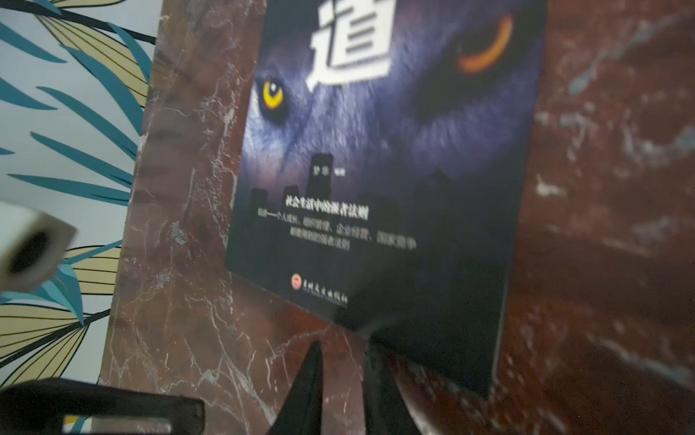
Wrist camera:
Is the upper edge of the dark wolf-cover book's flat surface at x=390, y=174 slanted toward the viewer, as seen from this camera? No
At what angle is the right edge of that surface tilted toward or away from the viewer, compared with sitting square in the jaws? Toward by 35 deg
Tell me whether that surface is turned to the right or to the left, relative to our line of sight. Left
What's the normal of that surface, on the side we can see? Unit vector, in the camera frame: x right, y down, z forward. x=-0.56, y=-0.08, z=-0.83
